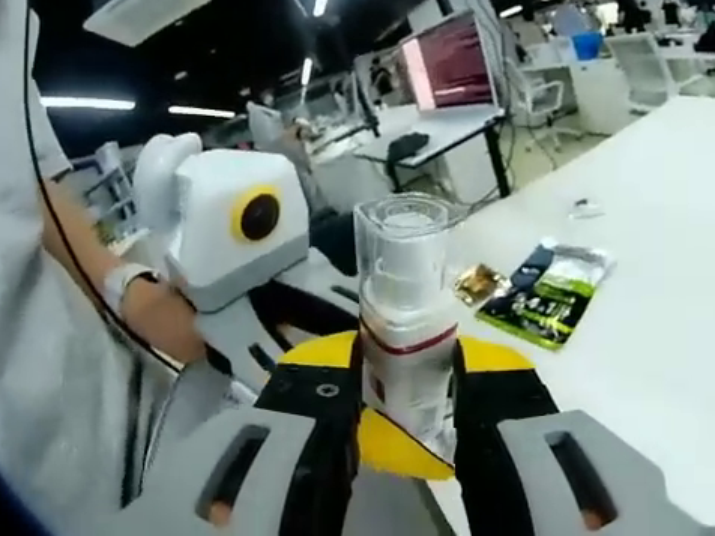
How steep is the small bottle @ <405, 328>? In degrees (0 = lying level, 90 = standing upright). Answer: 73 deg
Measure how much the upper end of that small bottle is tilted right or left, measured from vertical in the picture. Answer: 4 deg left
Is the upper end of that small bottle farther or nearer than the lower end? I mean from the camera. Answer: nearer
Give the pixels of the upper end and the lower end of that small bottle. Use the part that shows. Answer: <396, 195> and <415, 459>
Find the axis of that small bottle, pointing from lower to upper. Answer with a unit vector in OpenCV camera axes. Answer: x=-0.11, y=-0.89, z=-0.45
